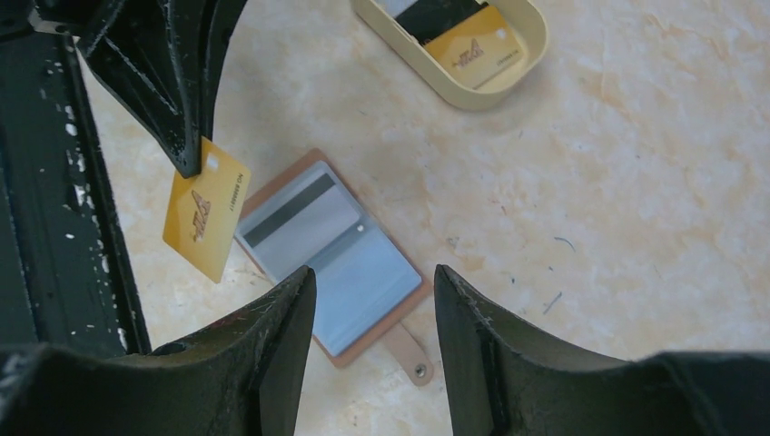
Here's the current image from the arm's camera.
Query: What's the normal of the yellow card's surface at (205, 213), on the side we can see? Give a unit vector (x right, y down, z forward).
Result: [-0.42, 0.25, -0.88]
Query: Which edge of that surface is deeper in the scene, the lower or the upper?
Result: Lower
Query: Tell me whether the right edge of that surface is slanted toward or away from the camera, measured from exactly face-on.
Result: Toward
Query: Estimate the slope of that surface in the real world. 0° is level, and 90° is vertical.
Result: 36°
